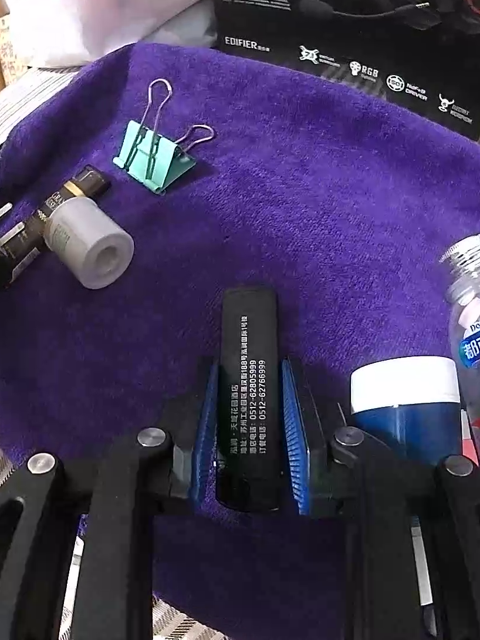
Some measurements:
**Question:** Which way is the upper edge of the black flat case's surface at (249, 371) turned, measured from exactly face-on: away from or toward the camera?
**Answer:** Away

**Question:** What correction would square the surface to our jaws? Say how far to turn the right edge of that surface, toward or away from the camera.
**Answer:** Turn it away from the camera by 6°

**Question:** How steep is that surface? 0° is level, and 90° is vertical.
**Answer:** 2°

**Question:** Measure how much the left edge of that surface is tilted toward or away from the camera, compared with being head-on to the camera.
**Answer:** Away by 6°

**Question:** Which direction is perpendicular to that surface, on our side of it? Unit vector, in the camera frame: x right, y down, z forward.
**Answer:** [-0.13, -0.37, -0.92]

